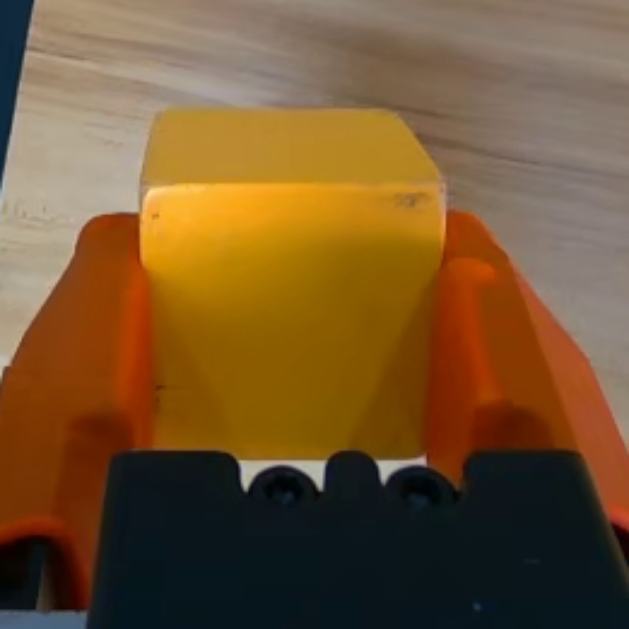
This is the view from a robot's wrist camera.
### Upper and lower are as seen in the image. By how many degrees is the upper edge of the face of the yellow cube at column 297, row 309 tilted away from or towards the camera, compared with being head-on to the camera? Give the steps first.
Normal (right, down, forward): [0.06, 0.44, -0.89]
Result: 26 deg towards

